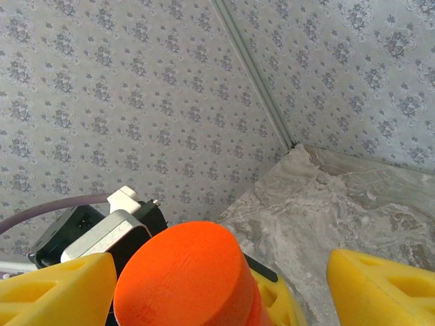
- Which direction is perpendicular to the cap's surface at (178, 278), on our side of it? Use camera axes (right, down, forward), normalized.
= (-0.26, -0.81, -0.53)
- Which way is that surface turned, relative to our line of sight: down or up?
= Up.
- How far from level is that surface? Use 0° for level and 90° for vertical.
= 15°.
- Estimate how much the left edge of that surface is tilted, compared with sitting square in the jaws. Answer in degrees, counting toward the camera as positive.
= -14
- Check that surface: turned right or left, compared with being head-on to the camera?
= Left.
